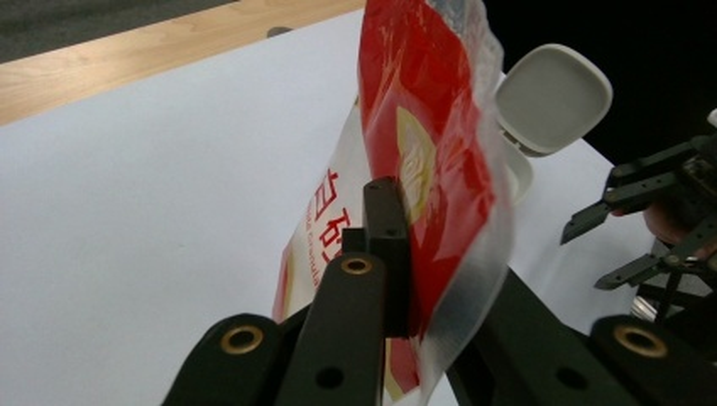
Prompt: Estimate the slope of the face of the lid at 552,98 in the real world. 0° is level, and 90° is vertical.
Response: 89 degrees.

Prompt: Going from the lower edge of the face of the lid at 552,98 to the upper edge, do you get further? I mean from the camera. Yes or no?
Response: No.

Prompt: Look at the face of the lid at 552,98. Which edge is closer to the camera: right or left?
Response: The right edge.

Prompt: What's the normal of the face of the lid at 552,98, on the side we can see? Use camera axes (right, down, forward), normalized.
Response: x=-0.67, y=0.50, z=-0.56

